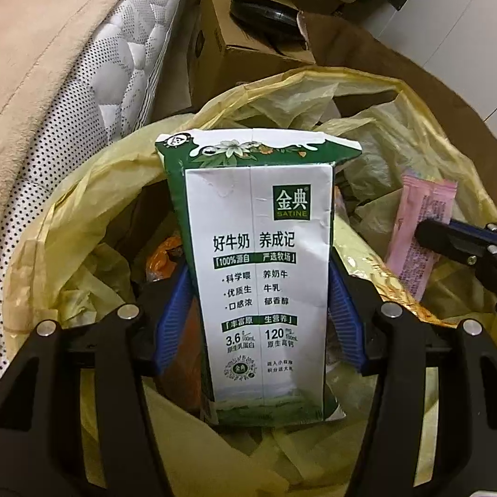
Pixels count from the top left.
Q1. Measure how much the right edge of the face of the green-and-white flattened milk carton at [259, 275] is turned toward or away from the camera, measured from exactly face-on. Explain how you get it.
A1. Normal (right, down, forward): [0.04, 0.19, -0.98]
Result: 4 degrees away

